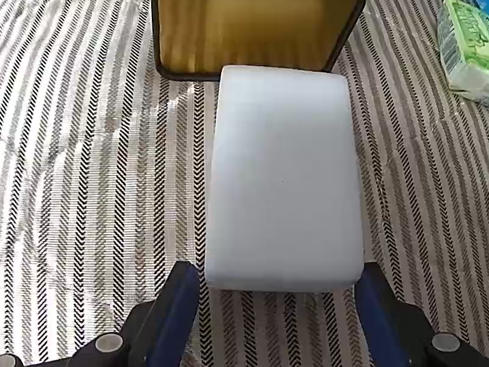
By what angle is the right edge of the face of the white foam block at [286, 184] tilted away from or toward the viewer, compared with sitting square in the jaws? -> 6° away
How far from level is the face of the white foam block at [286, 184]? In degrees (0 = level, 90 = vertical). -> 4°
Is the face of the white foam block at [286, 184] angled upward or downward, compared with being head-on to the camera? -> up
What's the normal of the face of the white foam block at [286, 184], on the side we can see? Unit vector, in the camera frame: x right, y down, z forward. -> (0.05, -0.37, -0.93)
